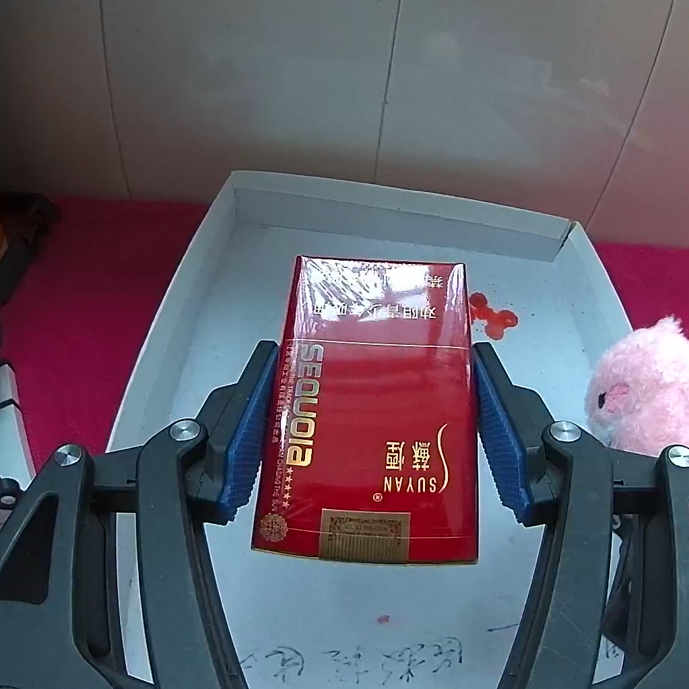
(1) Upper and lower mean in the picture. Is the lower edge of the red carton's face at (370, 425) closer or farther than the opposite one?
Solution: closer
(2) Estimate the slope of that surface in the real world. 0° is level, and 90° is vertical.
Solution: 12 degrees
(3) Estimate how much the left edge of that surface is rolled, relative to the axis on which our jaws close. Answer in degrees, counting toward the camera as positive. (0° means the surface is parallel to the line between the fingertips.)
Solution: 1
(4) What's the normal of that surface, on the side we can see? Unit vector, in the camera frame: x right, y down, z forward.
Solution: x=-0.03, y=-0.41, z=-0.91
